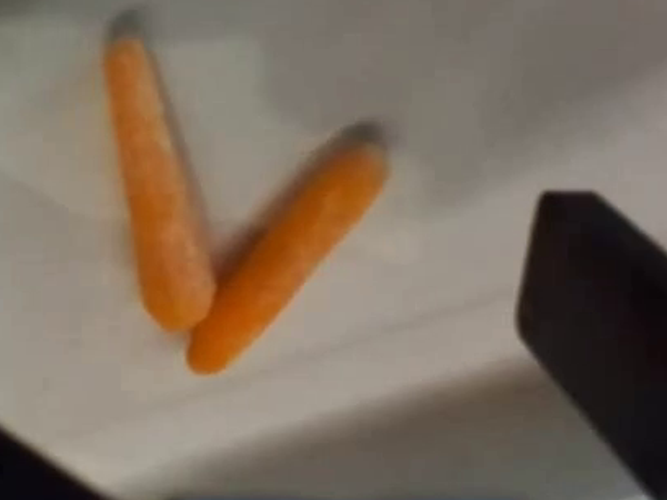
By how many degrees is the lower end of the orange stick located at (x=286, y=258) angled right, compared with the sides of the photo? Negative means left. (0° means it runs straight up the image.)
-40
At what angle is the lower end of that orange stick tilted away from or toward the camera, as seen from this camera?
away by 8 degrees
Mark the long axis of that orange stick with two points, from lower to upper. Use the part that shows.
(x=193, y=369) and (x=380, y=144)
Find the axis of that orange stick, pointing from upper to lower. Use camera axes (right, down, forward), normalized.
x=-0.63, y=0.77, z=0.11
